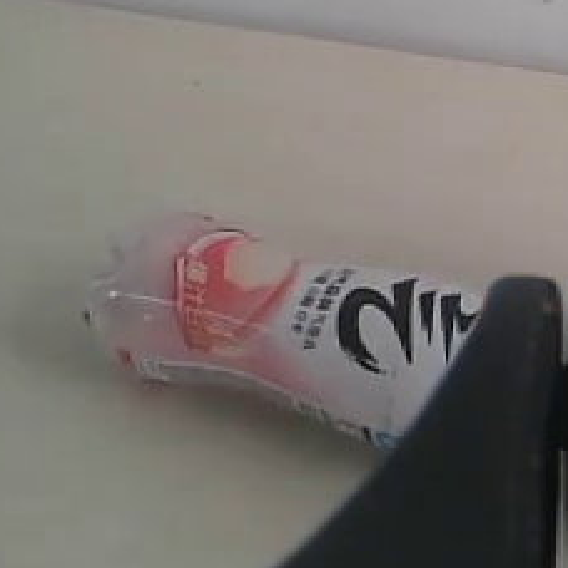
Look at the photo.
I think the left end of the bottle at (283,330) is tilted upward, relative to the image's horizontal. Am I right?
Yes
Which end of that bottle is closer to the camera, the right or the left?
Right
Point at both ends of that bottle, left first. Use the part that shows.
(94,279) and (462,379)
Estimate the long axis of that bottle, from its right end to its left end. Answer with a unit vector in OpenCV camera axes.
(-0.84, -0.24, 0.50)
